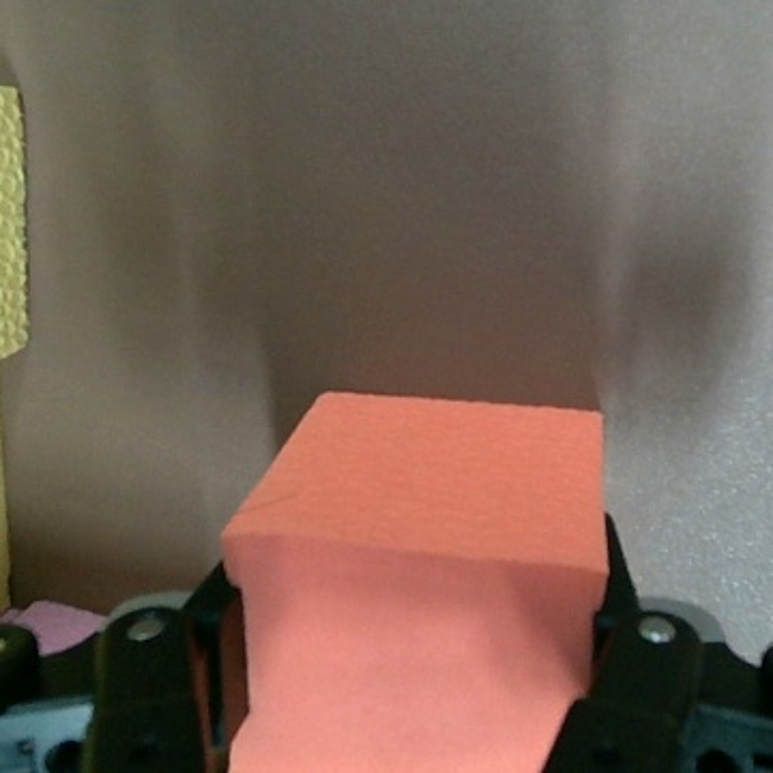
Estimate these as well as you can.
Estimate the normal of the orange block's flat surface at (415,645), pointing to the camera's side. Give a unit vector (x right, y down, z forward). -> x=-0.22, y=0.33, z=-0.92
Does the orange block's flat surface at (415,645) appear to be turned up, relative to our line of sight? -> no
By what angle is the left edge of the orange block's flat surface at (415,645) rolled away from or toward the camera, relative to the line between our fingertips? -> away from the camera by 6°
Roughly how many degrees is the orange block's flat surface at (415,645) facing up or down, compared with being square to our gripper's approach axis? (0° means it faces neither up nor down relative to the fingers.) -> down by 6°
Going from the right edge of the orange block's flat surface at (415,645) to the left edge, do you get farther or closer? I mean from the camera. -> farther
